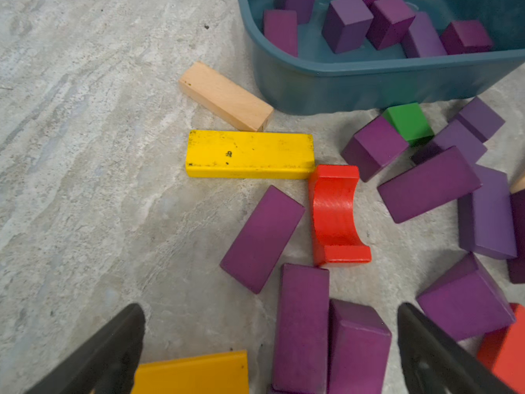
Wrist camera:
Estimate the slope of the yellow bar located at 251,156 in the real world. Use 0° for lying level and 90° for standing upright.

1°

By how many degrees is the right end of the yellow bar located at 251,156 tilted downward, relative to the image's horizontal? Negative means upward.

2

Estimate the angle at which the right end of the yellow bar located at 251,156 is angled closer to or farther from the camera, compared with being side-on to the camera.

0°

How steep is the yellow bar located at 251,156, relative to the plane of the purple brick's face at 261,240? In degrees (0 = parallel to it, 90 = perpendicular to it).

1°

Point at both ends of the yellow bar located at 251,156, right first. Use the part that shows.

314,158 and 186,154

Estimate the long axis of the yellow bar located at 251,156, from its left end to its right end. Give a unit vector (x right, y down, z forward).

x=1.00, y=0.02, z=0.04

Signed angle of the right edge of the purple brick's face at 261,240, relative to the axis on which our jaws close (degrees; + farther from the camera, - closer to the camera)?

6

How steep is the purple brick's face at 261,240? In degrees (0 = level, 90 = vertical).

1°

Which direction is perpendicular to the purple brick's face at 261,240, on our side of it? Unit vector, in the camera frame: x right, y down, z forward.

x=0.07, y=-0.28, z=-0.96

